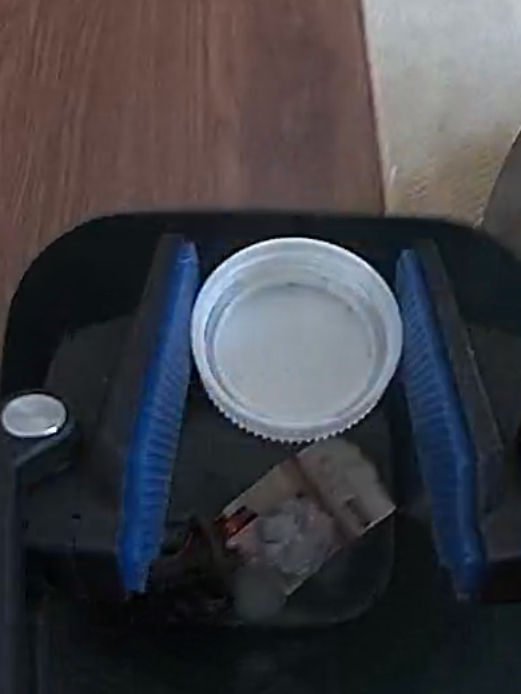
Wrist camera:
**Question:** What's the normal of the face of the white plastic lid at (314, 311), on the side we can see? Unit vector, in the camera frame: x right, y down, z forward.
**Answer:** [0.19, -0.16, -0.97]

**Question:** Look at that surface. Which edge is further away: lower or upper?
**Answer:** Upper.

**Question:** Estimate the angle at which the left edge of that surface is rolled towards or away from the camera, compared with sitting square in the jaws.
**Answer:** Towards by 12 degrees.

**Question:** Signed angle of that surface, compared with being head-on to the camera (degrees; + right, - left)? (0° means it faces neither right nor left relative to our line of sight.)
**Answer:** 15

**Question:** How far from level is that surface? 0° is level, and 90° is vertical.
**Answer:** 9 degrees.

